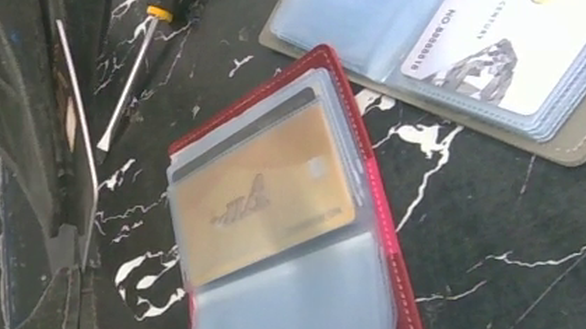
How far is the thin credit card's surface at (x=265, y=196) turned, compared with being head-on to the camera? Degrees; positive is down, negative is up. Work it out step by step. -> Normal (right, down, forward): (-0.56, -0.25, -0.79)
Result: -15
